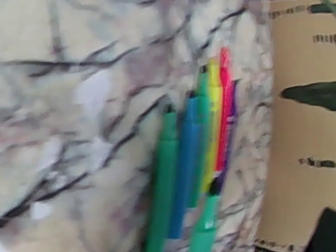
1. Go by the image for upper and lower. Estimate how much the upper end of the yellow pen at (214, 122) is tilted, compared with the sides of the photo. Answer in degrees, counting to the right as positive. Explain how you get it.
Ends: upper (215, 58); lower (209, 186)
Result: 3
